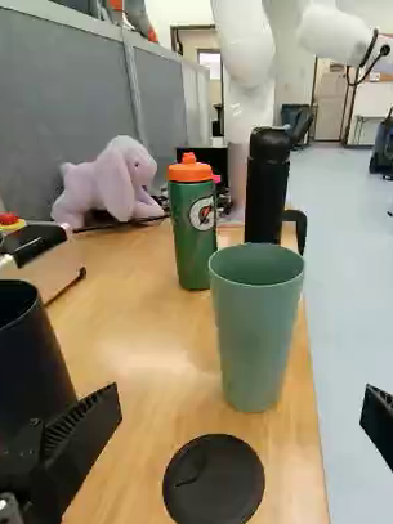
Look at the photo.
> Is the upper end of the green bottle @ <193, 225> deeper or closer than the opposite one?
closer
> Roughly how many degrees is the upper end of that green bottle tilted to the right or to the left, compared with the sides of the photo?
left by 3°
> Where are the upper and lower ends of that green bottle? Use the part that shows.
<189, 152> and <196, 289>
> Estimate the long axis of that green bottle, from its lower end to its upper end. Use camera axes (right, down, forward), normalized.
[-0.03, -0.90, -0.43]
